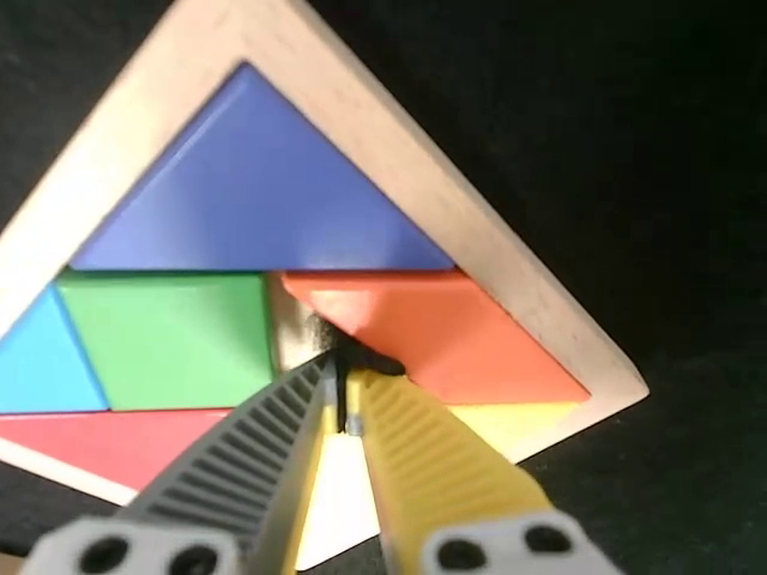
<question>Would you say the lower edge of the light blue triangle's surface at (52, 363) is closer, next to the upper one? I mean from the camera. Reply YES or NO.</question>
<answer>NO</answer>
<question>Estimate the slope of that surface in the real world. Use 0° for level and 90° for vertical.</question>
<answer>0°</answer>
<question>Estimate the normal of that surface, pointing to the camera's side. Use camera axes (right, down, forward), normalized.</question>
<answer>x=0.07, y=0.65, z=-0.75</answer>
